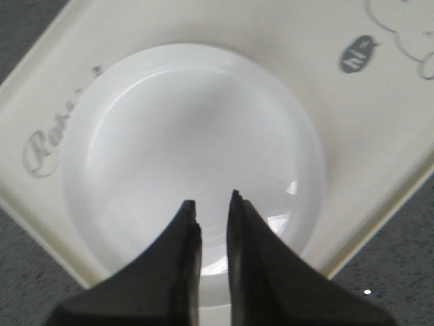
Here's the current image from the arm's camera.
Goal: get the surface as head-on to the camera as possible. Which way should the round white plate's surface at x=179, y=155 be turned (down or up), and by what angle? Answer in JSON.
{"turn": "up", "degrees": 1}
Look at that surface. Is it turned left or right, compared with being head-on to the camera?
Left
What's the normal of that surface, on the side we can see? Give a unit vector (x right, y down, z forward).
[-0.10, 0.03, -0.99]
